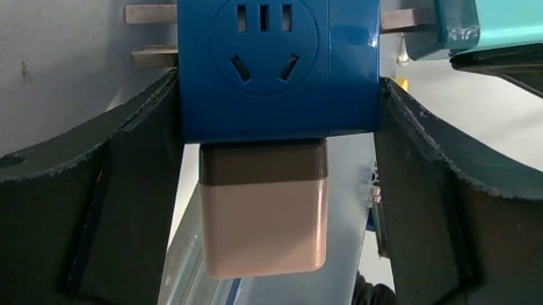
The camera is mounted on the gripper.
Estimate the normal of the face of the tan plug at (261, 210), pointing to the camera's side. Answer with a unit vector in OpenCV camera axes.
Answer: x=0.06, y=0.33, z=-0.94
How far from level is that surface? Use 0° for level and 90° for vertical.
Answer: 64 degrees.
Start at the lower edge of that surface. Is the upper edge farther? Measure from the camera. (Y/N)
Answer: N
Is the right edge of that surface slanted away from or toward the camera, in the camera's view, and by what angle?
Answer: 3 degrees away.
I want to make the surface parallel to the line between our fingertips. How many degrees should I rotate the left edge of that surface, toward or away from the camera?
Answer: Turn it 8 degrees away from the camera.
